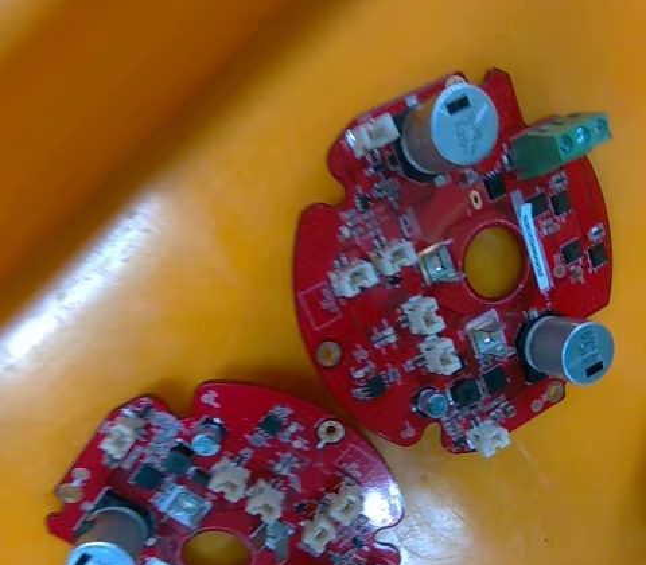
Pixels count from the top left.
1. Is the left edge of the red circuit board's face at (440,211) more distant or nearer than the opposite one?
nearer
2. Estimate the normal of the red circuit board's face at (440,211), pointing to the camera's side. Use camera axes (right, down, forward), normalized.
x=0.31, y=0.06, z=-0.95
